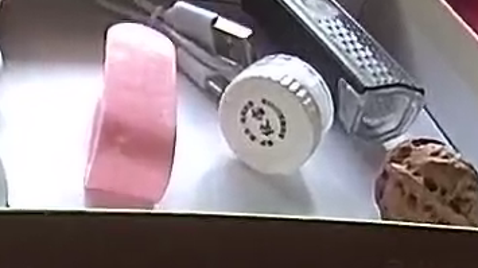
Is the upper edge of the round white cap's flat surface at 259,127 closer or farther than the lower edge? closer
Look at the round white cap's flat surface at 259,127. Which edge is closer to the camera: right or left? the right edge
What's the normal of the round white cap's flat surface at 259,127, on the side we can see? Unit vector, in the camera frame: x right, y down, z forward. (-0.41, 0.33, -0.85)
